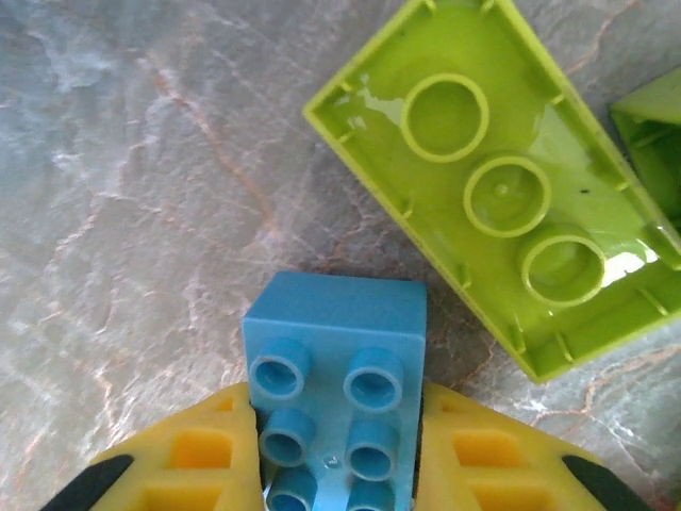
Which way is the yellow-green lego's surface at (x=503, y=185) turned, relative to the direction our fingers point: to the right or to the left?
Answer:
left
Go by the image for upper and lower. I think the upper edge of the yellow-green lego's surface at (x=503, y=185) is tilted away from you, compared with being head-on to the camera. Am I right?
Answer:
nope
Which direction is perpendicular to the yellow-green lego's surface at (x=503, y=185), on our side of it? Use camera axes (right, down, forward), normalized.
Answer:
[-0.19, 0.38, -0.90]
